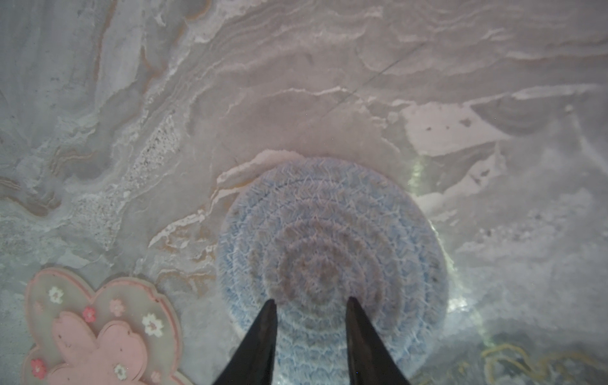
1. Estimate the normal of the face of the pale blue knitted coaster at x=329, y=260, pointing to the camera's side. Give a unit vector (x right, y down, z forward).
[-0.22, 0.14, -0.97]
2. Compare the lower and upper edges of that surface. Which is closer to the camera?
The upper edge
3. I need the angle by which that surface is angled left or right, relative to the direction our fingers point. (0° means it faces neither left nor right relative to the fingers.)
Left by 12°
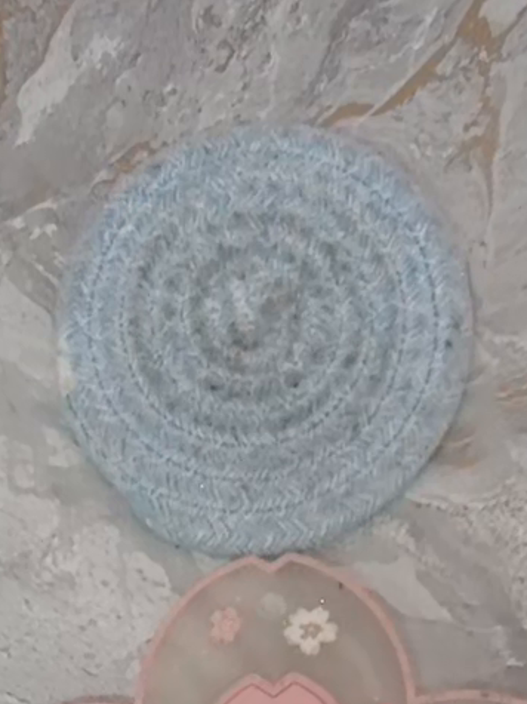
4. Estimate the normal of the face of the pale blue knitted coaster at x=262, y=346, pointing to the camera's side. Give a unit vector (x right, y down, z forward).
[0.01, -0.57, -0.82]
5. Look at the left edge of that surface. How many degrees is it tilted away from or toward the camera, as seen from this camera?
0°
